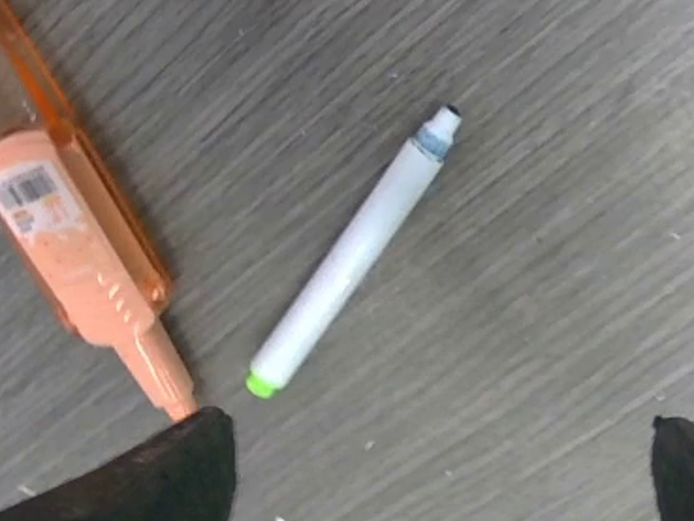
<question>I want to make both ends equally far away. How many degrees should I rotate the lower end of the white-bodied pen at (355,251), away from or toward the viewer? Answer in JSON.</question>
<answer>{"turn": "toward", "degrees": 23}</answer>
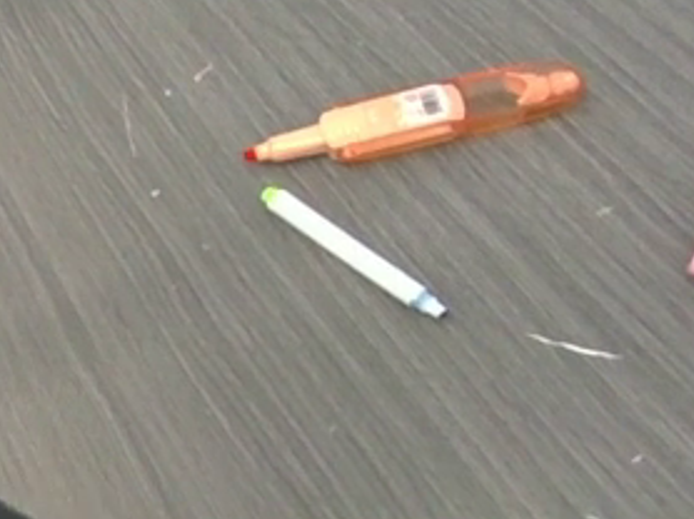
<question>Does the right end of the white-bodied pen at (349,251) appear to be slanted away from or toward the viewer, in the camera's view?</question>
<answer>Toward.</answer>
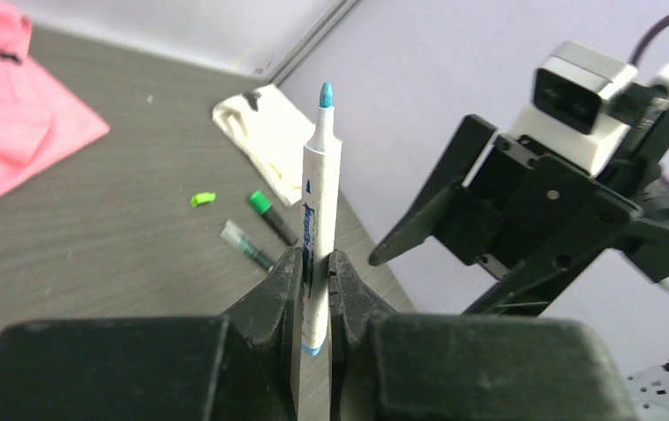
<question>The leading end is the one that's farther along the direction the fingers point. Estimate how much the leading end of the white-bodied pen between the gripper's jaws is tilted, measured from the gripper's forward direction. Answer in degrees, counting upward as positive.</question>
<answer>66</answer>
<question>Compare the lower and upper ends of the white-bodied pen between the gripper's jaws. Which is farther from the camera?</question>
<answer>The lower end.</answer>
